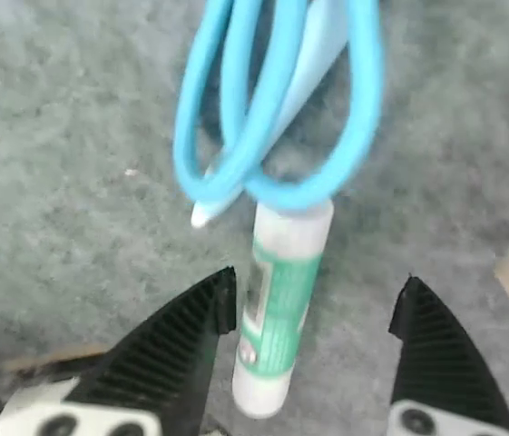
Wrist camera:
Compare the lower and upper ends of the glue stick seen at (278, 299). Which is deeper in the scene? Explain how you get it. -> Ends: lower (253, 418); upper (299, 194)
Axis, upper to lower (right, down, forward): x=-0.13, y=0.86, z=0.49
Result: The lower end
